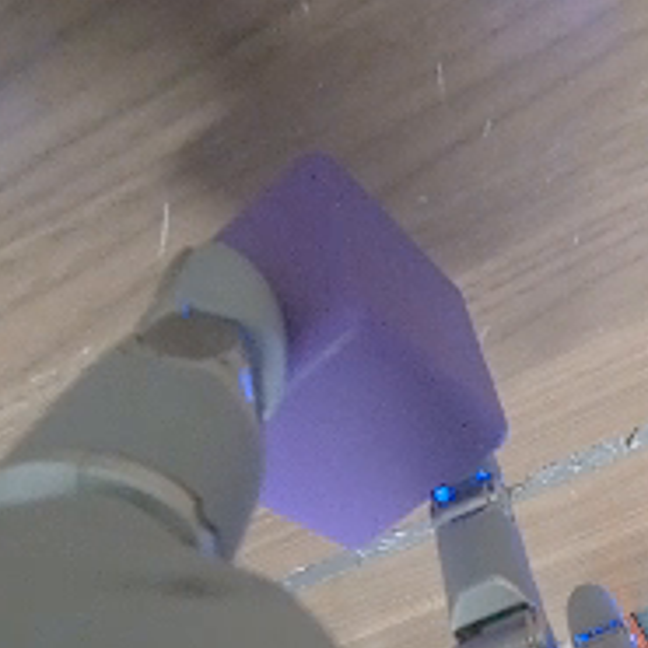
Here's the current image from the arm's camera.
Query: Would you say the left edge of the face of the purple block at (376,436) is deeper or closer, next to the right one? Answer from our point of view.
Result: Closer
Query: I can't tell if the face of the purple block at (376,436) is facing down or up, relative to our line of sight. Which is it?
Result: Down
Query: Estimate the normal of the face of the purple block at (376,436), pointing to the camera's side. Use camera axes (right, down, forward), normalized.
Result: [0.08, 0.55, -0.83]
